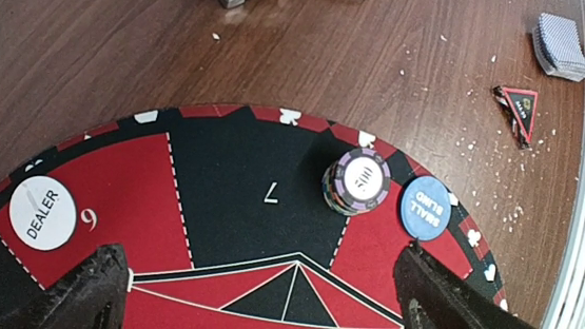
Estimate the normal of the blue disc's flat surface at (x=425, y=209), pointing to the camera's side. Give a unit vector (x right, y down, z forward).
(0.27, -0.10, -0.96)

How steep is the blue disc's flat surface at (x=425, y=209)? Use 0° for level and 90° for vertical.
1 degree

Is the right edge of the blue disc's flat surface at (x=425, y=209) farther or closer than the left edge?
farther

